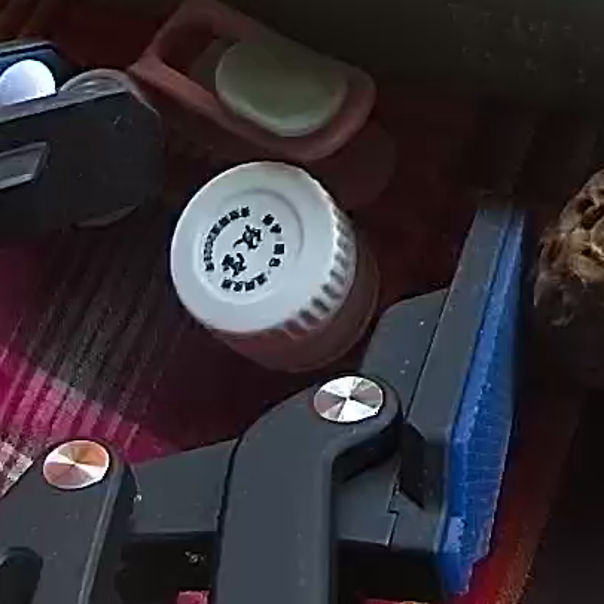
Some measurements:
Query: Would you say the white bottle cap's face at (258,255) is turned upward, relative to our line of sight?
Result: yes
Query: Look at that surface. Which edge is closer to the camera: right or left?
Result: right
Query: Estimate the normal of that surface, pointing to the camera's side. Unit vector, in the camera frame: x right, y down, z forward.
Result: [-0.38, -0.31, -0.87]
